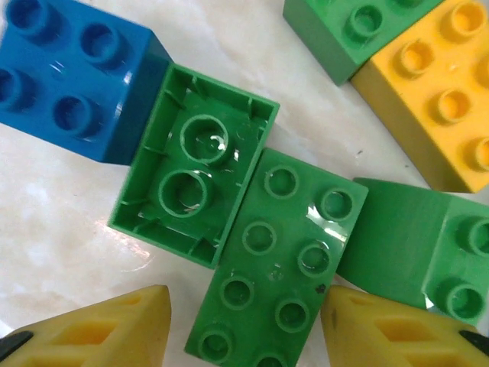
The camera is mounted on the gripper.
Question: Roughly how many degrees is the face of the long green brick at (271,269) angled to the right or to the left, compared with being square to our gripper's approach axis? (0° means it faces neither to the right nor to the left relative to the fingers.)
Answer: left by 4 degrees

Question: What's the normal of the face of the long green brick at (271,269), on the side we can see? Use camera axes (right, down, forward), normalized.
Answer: (-0.06, 0.05, -1.00)

